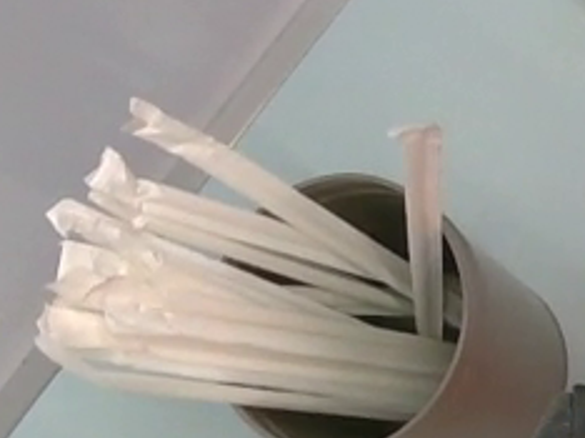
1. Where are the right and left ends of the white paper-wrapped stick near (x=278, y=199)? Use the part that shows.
(x=414, y=284) and (x=128, y=105)
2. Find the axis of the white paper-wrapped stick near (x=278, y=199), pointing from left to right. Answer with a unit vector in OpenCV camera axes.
x=0.76, y=0.48, z=0.45
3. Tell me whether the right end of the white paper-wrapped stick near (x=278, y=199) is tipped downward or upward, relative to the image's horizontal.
Down.
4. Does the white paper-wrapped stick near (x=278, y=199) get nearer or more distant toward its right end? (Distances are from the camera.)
More distant.
